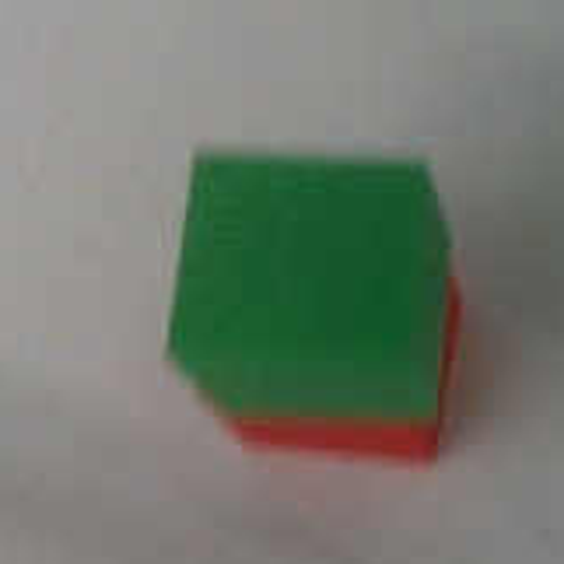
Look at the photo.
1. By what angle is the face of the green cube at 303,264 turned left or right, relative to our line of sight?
left by 8 deg
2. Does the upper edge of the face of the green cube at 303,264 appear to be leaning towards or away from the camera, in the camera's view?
away from the camera
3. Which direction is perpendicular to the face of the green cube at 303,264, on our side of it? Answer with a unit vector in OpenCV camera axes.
x=-0.15, y=-0.33, z=-0.93
